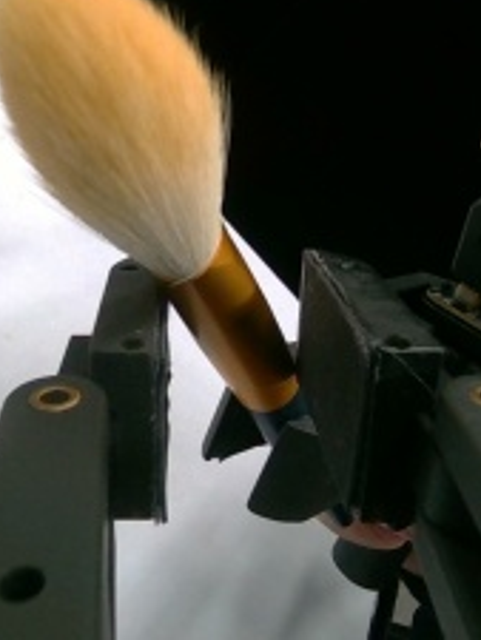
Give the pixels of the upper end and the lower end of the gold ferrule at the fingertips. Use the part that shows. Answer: (193, 245) and (279, 408)
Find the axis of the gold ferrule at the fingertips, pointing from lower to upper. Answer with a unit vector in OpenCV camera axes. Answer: x=-0.38, y=-0.73, z=-0.56
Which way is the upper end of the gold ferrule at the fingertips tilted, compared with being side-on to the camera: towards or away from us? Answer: Towards
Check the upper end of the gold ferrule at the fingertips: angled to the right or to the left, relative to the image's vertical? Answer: Left
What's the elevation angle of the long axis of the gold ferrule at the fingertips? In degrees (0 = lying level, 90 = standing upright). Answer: 25 deg
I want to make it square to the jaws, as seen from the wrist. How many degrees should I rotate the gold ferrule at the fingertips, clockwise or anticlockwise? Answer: Turn it clockwise by 27 deg
